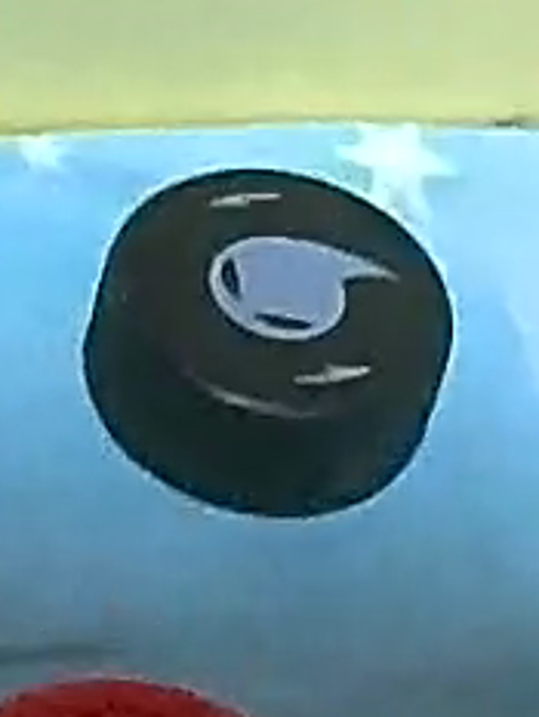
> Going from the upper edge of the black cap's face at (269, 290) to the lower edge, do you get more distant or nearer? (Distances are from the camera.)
nearer
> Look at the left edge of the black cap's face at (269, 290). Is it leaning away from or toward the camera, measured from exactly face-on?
toward
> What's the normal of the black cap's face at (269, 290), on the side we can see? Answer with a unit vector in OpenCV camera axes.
x=0.20, y=-0.65, z=-0.73
